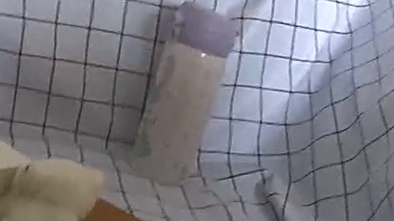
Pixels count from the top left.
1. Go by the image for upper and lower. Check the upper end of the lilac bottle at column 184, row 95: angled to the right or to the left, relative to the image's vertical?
Right.
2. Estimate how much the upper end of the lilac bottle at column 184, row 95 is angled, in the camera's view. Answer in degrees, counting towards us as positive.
12
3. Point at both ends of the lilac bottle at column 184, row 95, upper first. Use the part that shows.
column 209, row 8 and column 156, row 182
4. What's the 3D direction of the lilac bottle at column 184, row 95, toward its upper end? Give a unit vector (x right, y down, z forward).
x=0.32, y=-0.92, z=-0.23
